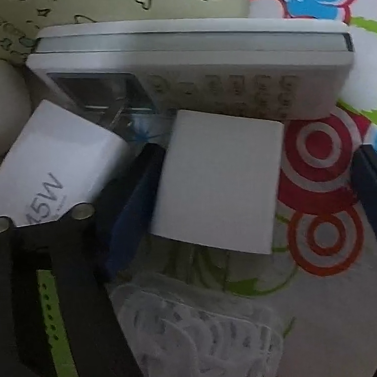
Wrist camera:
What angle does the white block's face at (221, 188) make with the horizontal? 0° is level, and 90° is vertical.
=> 2°.
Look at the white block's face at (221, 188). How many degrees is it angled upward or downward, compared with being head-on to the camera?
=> Upward by 10°.
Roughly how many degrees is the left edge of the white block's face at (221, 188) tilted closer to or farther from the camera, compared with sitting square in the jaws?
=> Closer to the camera by 2°.
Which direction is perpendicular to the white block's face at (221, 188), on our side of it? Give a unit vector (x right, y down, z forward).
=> x=-0.18, y=-0.17, z=-0.97
